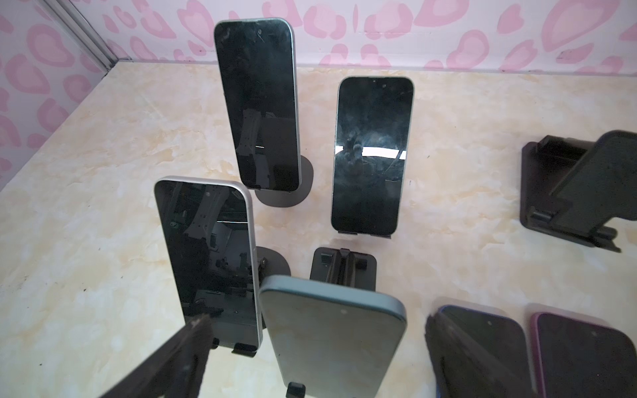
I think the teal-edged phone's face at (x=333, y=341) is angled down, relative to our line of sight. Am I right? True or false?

true

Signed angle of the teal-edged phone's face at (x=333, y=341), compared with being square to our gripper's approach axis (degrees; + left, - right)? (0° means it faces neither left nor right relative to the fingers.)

12

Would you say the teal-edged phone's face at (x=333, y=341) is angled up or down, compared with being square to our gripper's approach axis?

down

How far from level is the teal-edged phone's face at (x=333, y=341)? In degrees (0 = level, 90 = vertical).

65°

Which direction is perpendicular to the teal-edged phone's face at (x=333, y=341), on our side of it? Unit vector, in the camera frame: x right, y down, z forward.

x=-0.20, y=0.60, z=-0.78

